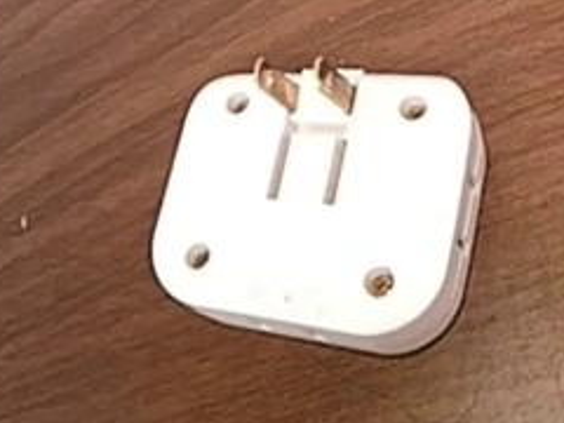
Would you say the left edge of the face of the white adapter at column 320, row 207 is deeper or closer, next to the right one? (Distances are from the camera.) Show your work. Normal (right, down, forward): (-0.40, -0.37, -0.84)
Result: Deeper.
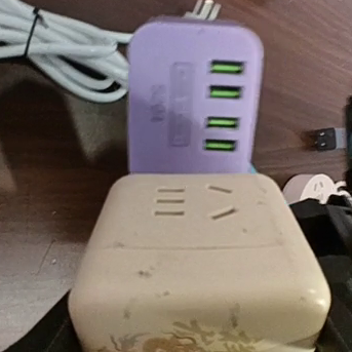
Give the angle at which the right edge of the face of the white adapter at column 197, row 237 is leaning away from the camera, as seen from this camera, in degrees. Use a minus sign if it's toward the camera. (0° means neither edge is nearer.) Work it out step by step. Normal (right, down, forward): (0.00, -0.92, -0.39)
Result: 2
